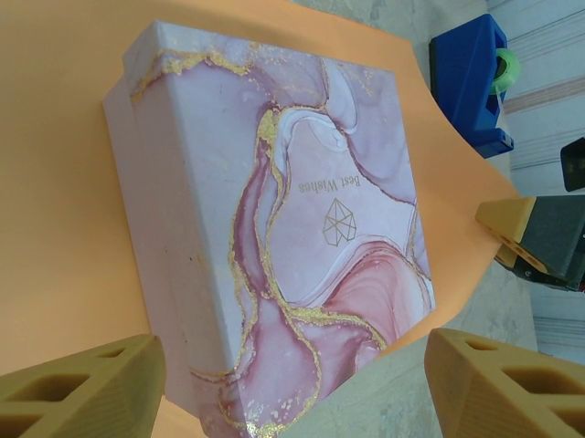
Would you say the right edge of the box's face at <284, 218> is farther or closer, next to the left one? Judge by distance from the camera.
Farther
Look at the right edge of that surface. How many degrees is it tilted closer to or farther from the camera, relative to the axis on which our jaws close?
43 degrees farther
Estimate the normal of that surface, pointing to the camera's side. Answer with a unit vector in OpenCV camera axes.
(0.69, -0.10, -0.71)
